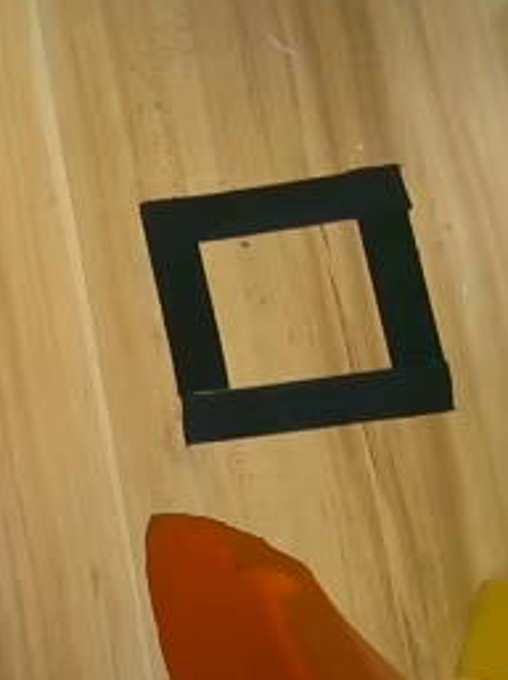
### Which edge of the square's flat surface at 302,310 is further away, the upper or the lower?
upper

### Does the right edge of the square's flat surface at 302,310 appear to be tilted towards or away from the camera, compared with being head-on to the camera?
away

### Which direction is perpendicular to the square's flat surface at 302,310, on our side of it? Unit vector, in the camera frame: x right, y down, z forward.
x=0.28, y=-0.29, z=-0.92

